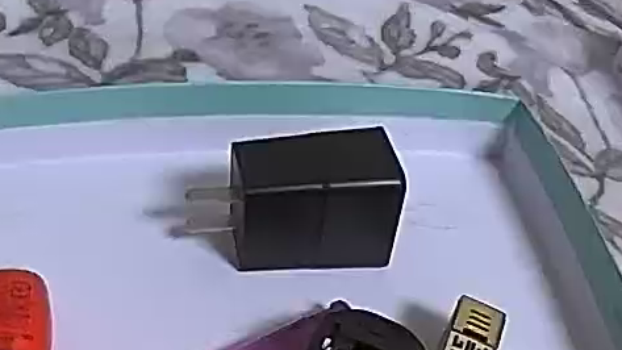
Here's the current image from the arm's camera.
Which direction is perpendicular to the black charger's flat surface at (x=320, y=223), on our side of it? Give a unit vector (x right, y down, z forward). x=0.15, y=0.64, z=-0.75
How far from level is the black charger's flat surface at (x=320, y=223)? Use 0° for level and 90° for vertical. 88°
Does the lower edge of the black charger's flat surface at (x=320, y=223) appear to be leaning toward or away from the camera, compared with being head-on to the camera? Away from the camera
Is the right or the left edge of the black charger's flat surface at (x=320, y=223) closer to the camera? The left edge
